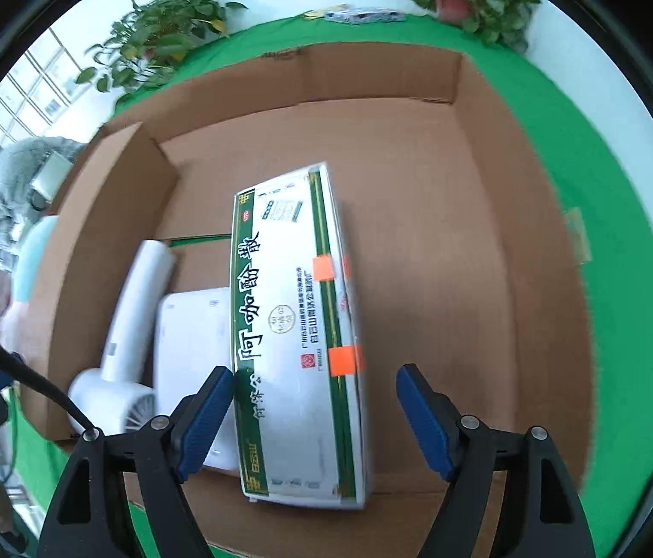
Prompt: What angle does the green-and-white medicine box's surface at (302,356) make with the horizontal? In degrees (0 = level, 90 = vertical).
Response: 7°

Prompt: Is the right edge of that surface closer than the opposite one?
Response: yes

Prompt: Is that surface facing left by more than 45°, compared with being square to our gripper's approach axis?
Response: no

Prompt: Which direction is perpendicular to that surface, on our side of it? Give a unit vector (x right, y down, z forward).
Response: (-0.27, -0.36, -0.90)

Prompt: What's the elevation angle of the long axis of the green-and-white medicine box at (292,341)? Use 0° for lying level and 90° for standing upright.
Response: 1°

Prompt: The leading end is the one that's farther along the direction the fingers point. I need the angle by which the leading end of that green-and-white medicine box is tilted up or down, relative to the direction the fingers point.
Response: up by 56°

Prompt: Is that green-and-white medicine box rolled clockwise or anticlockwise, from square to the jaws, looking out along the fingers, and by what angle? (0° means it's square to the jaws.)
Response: anticlockwise by 6°

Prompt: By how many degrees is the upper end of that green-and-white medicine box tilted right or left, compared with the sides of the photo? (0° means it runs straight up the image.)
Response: left by 3°

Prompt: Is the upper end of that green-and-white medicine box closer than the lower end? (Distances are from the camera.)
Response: no

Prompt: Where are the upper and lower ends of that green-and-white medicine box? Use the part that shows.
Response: (285,163) and (307,516)

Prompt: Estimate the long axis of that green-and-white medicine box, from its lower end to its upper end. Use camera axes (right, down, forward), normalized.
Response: (-0.09, -0.92, 0.39)

